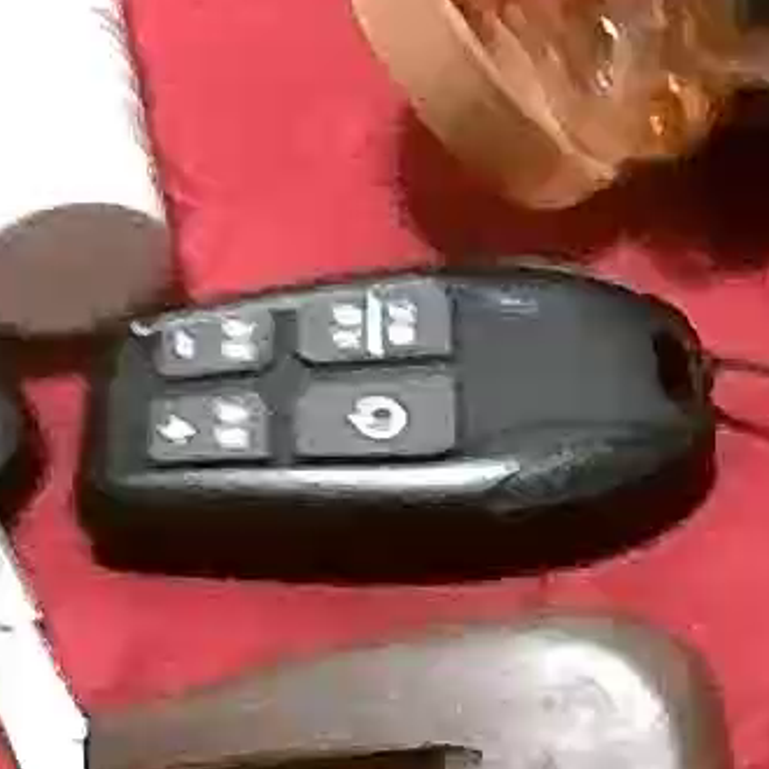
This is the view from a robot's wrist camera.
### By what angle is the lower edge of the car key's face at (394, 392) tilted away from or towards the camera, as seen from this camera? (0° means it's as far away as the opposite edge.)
Towards by 36°.

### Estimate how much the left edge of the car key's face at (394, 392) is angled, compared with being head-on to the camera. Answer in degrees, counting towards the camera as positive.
-5

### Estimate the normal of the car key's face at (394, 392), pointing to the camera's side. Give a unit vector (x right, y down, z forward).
[-0.08, -0.59, -0.80]

